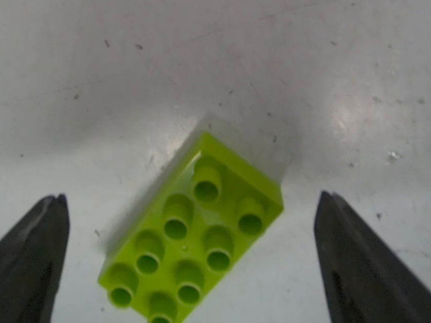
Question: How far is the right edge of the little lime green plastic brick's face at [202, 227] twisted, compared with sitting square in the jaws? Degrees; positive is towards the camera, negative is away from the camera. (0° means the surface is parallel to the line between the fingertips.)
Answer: 10

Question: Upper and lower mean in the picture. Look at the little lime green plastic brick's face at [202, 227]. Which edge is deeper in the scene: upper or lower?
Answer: The lower edge.

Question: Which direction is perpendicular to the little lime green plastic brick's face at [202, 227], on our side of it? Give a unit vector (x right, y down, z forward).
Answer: x=-0.13, y=0.50, z=-0.86

